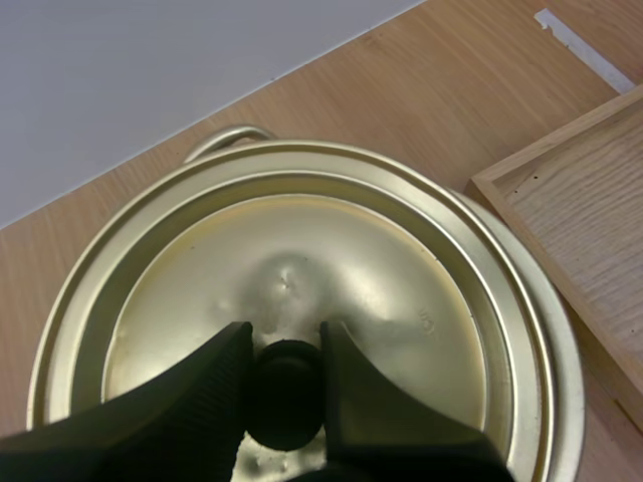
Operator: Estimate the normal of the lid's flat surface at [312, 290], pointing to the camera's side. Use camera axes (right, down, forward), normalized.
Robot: x=-0.05, y=-0.17, z=-0.98
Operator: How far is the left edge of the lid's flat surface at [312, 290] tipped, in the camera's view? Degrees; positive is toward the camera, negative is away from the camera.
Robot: -4
